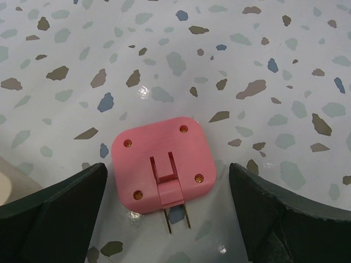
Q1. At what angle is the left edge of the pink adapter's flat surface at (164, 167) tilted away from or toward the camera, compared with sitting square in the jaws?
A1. 2 degrees away from the camera

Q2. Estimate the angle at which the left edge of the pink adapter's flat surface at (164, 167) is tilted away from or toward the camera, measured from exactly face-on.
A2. 5 degrees away from the camera

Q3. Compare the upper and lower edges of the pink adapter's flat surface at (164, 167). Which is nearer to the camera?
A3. The lower edge

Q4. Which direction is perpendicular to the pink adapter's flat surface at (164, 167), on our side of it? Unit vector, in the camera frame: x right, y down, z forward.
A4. [-0.03, -0.40, -0.92]

